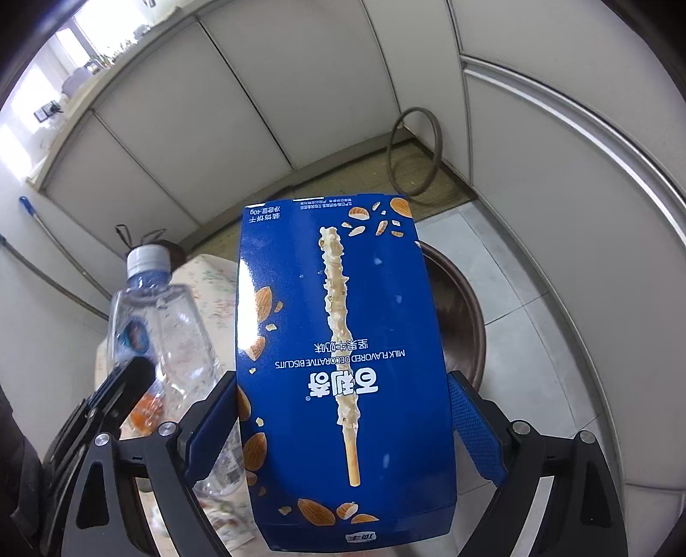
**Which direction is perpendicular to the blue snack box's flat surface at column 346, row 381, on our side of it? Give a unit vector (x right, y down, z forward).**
(0.02, -0.45, -0.89)

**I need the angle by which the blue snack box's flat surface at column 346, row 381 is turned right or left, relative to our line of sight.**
Right by 2°

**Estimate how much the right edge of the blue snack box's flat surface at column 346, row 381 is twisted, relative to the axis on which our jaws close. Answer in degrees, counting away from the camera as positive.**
1

